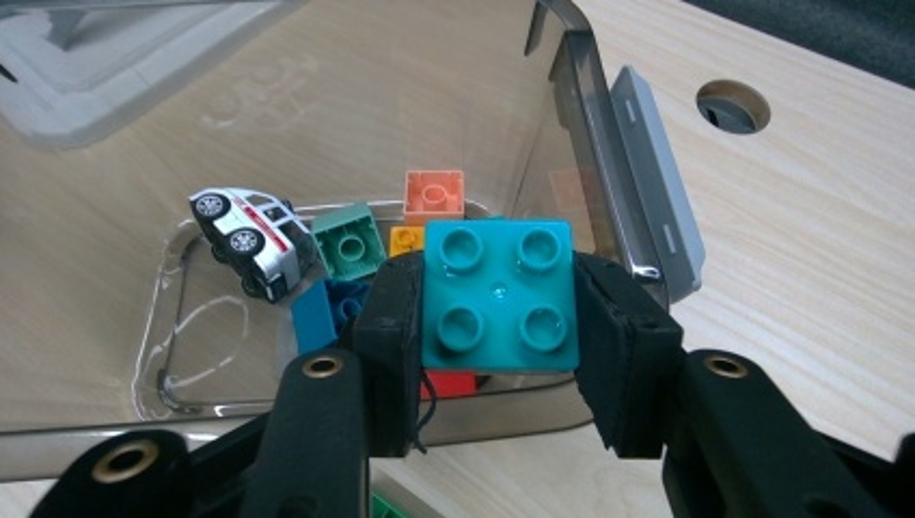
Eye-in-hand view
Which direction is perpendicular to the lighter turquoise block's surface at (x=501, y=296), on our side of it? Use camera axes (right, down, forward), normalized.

[-0.06, -0.36, -0.93]

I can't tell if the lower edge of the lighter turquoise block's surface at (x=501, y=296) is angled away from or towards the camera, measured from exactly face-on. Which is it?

towards the camera

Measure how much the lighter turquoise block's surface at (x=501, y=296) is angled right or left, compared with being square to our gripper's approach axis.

5° left

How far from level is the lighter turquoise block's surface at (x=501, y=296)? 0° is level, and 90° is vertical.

6°

